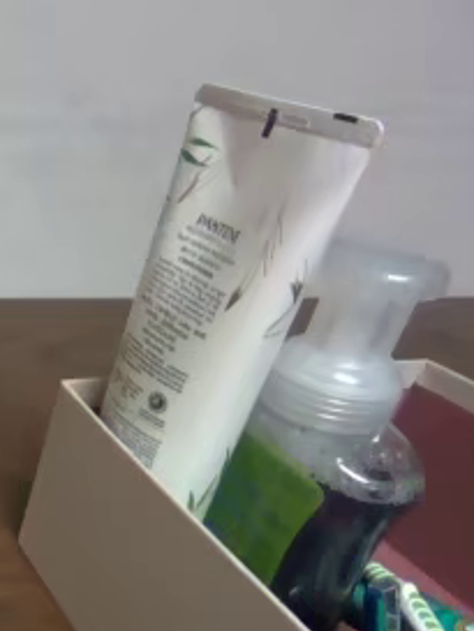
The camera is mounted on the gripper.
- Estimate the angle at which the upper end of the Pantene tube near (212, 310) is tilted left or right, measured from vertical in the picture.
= 20 degrees right
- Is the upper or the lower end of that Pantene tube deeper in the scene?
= Lower
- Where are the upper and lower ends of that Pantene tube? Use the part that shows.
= (291, 93) and (143, 498)
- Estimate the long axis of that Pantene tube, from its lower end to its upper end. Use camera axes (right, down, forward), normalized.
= (0.28, -0.94, -0.21)
